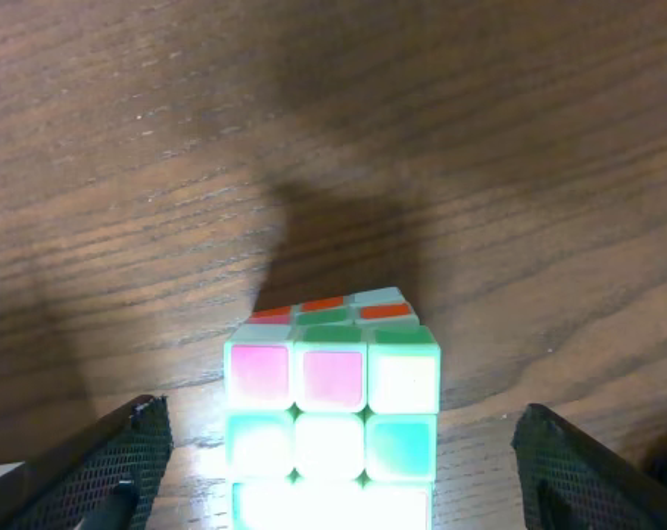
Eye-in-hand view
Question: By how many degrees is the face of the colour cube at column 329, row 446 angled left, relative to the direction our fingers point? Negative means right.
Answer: 3

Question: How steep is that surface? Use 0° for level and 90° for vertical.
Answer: 2°

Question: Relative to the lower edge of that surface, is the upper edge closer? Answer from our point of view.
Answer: Yep

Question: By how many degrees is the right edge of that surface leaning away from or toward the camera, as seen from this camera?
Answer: 5° toward

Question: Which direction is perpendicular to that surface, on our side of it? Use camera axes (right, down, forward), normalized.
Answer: (-0.07, 0.11, -0.99)

